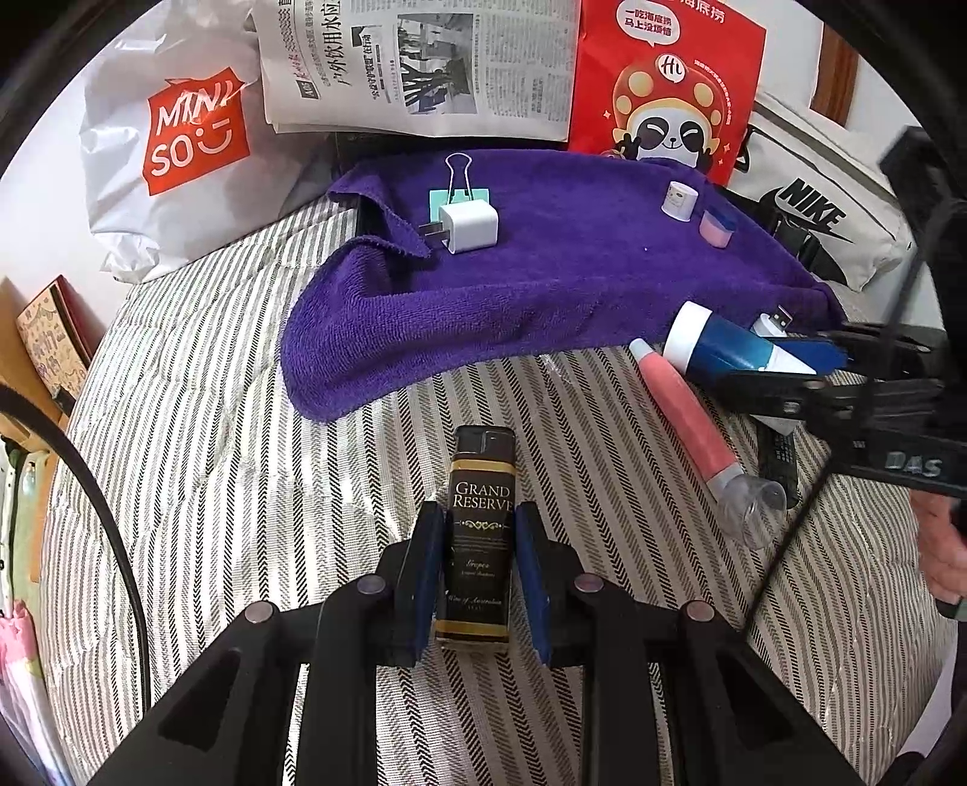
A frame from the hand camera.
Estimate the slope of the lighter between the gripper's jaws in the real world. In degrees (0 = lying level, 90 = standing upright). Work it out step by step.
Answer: Ends: upper x=486, y=424; lower x=473, y=648
Axis, lower to upper (right, down, forward): (0.05, -0.82, 0.56)
Up: (0.03, -0.60, -0.80)
Result: 3°.
